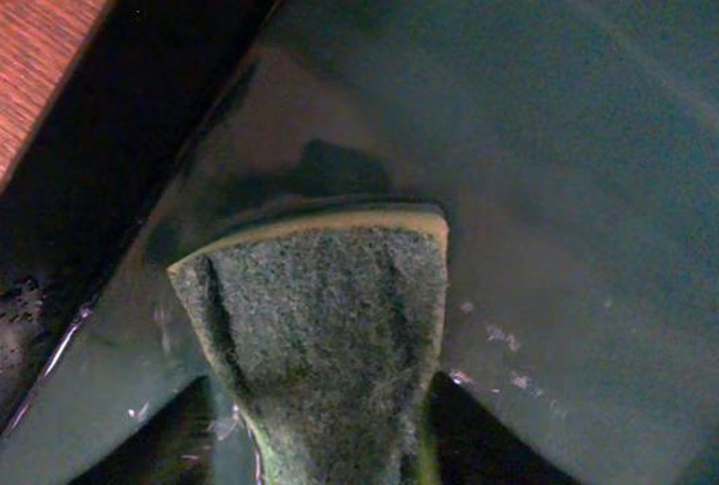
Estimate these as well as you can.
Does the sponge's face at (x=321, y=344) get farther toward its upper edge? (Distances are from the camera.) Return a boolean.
false
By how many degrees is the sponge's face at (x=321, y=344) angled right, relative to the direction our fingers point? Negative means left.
-2
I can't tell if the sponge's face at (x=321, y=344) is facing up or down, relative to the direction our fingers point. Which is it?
up
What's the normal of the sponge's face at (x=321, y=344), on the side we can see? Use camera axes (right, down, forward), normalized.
x=0.04, y=0.19, z=-0.98
